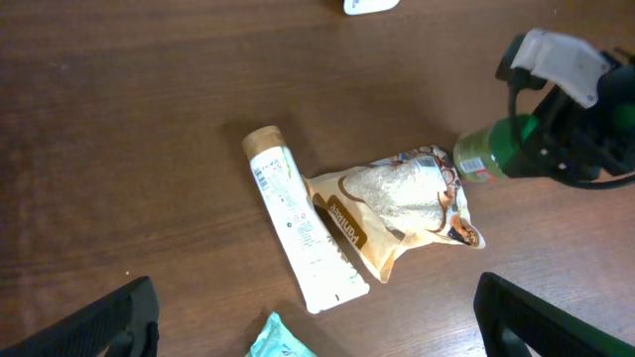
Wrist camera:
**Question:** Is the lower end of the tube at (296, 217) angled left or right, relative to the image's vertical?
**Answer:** Right.

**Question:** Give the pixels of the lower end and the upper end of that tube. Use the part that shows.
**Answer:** (339, 308) and (255, 131)

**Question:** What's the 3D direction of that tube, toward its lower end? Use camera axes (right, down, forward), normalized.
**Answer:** [0.44, 0.89, -0.15]

